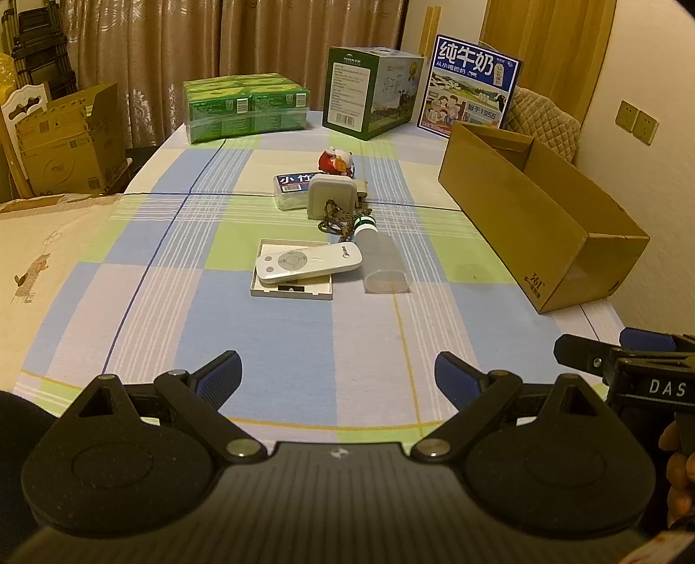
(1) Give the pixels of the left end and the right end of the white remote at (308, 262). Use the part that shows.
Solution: (256, 269) and (361, 255)
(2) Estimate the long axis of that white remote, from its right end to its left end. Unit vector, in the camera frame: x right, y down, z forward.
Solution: [-0.97, 0.14, -0.22]
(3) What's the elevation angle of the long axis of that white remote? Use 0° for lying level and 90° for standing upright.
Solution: 4°
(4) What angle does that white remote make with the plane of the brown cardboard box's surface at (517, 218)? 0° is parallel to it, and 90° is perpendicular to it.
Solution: 88°
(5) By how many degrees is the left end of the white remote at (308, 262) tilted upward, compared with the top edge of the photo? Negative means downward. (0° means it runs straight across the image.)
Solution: -8
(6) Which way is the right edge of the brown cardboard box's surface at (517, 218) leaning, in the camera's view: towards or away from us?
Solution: towards us
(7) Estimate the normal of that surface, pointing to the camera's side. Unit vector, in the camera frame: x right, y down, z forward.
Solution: [-0.97, 0.10, -0.21]
